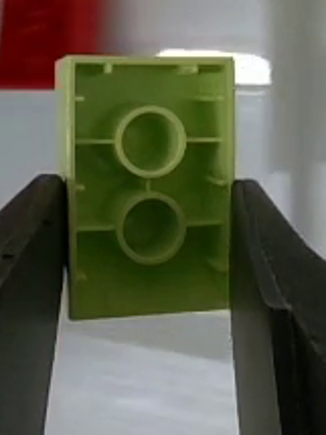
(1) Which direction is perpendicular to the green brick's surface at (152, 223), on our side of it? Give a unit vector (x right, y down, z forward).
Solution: (0.24, 0.17, -0.96)
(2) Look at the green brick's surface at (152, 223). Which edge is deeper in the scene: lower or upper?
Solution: The lower edge.
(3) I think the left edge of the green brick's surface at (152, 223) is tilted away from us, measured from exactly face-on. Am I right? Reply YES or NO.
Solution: NO
